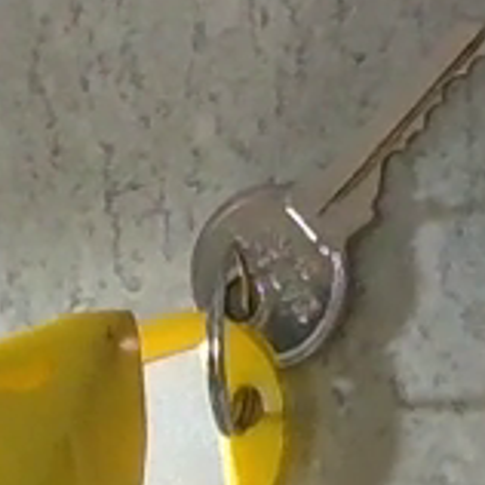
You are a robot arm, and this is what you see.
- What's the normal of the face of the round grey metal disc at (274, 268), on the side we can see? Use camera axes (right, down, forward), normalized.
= [-0.44, -0.14, -0.89]
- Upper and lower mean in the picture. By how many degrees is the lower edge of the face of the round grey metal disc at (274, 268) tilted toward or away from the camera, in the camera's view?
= Toward by 8 degrees
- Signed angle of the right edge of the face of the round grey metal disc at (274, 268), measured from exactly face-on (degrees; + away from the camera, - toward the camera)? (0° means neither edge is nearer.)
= -25
